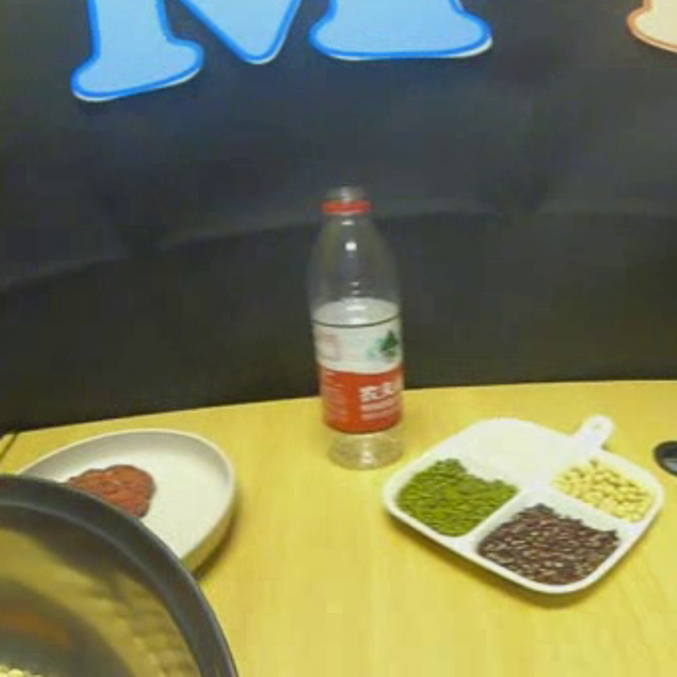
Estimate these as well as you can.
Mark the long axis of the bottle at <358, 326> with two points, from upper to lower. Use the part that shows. <347, 187> and <365, 467>
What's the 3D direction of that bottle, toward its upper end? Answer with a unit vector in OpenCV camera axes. [-0.06, -0.98, -0.17]
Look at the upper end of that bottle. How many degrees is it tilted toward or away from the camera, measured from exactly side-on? 9 degrees toward
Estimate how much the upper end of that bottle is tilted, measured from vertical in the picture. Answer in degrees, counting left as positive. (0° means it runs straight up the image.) 4
